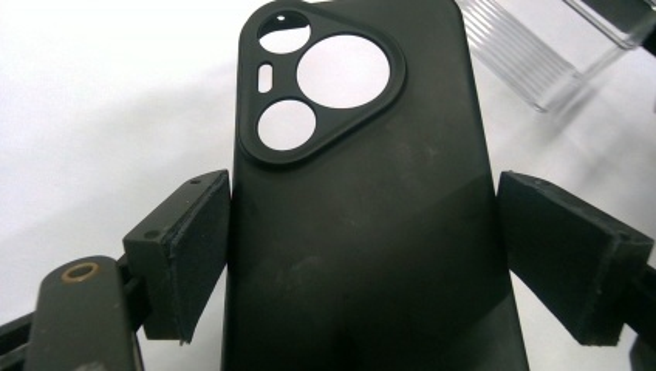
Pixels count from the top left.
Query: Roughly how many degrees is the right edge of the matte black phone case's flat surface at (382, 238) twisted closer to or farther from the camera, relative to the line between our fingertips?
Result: 0 degrees
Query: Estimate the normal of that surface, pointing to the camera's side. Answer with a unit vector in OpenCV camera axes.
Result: [0.00, -0.23, -0.97]
